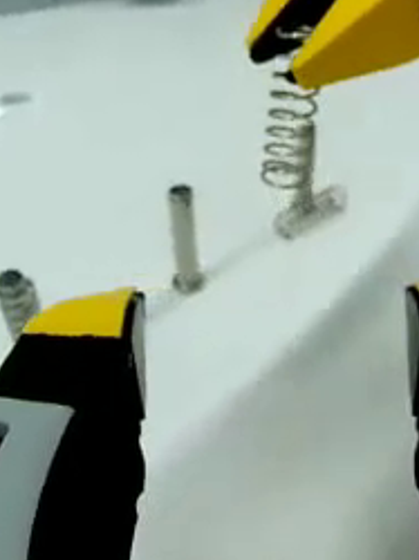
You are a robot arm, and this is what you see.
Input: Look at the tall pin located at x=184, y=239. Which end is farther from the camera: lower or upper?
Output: The lower end.
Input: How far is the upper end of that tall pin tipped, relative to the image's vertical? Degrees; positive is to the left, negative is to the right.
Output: 6
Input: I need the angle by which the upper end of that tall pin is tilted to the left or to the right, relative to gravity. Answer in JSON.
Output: {"direction": "left", "degrees": 1}
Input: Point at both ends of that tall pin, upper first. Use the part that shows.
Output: x=179, y=184 and x=190, y=294
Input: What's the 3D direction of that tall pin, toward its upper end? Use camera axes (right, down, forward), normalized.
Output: [-0.05, -0.74, -0.67]
